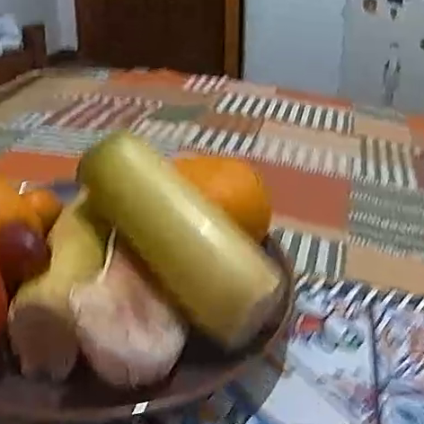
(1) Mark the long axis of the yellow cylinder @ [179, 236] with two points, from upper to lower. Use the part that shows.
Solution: [95, 144] and [260, 332]
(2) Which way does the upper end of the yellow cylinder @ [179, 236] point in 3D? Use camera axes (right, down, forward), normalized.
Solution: (-0.62, -0.66, 0.43)
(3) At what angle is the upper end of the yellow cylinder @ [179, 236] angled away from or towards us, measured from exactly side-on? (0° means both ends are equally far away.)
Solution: 27 deg away
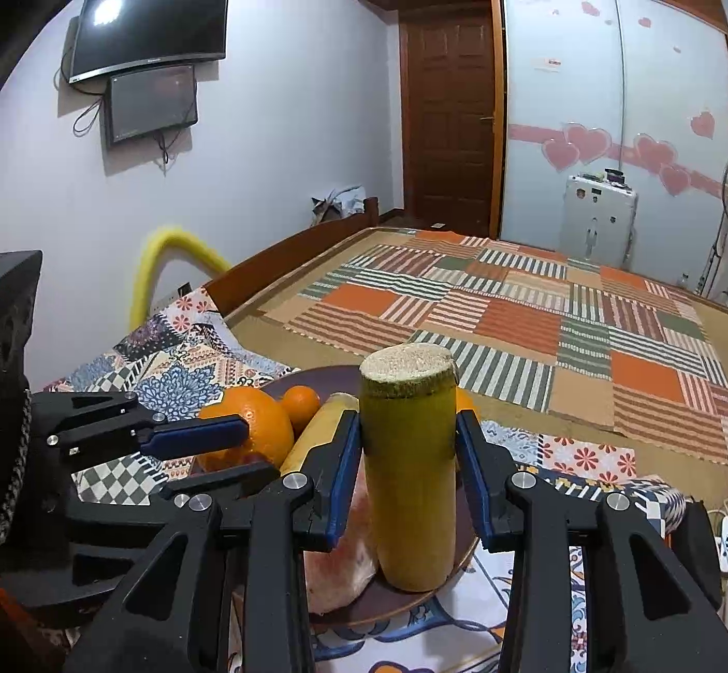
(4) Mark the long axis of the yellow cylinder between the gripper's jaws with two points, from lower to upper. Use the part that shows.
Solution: [418, 591] and [407, 343]
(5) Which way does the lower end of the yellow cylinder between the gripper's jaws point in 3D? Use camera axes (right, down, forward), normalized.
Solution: (0.06, 0.99, 0.13)
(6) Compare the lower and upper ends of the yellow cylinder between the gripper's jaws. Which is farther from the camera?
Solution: lower
